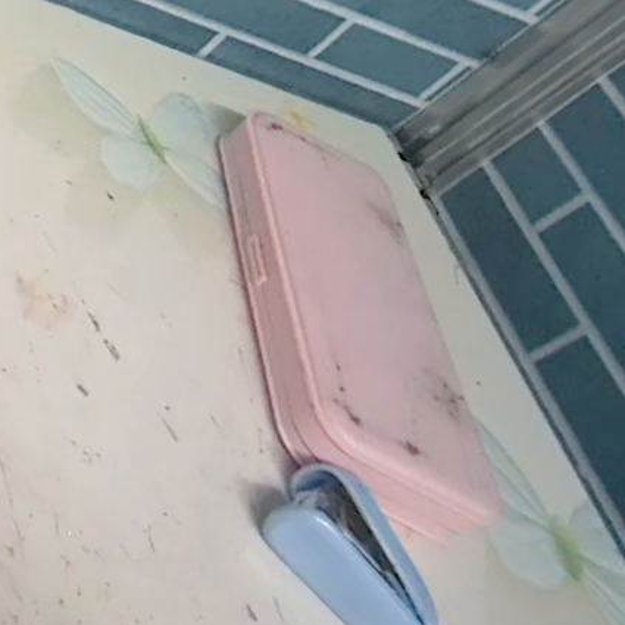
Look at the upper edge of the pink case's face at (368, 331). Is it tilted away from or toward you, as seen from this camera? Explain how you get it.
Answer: Normal (right, down, forward): (0.67, -0.54, -0.52)
Result: away from me
